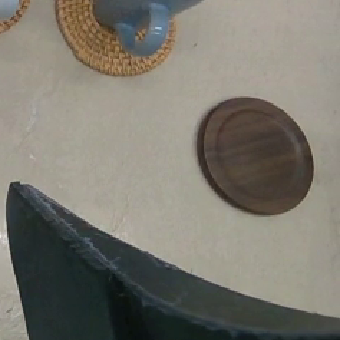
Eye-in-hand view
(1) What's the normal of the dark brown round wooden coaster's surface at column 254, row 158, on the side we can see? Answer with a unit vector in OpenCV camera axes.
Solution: (0.52, -0.18, -0.83)
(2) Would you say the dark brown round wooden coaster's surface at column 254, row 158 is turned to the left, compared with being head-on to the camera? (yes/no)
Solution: No.
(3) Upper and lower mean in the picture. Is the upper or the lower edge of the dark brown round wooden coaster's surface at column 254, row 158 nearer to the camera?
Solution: Lower.
